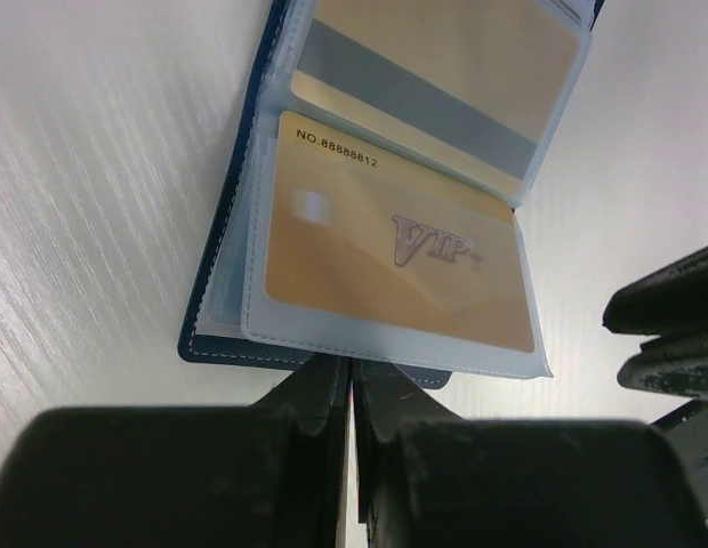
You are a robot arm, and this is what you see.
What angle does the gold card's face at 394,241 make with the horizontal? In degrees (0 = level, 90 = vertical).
40 deg
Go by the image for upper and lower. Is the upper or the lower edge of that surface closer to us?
The lower edge
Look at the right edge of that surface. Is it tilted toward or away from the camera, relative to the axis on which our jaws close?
Away
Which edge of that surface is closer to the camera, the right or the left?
The left edge
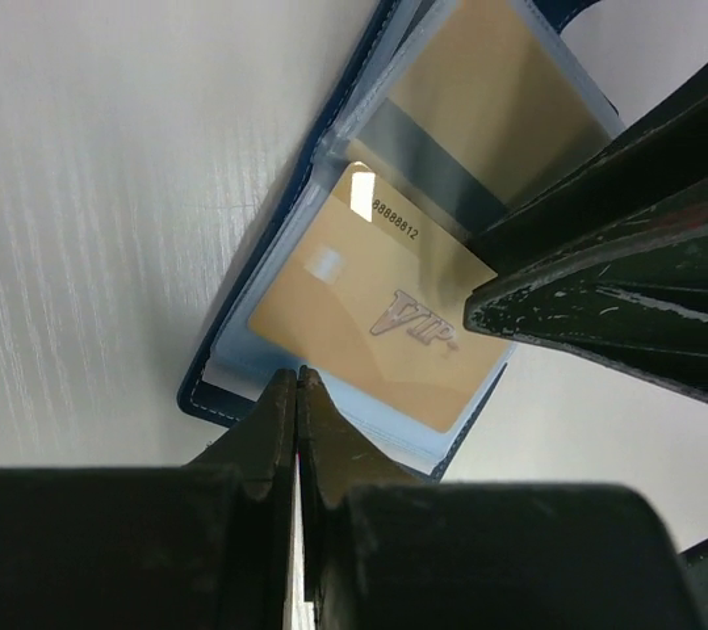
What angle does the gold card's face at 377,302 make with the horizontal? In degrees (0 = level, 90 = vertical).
6 deg
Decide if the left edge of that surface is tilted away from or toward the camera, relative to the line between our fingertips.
Toward
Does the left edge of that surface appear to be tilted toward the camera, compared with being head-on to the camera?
Yes
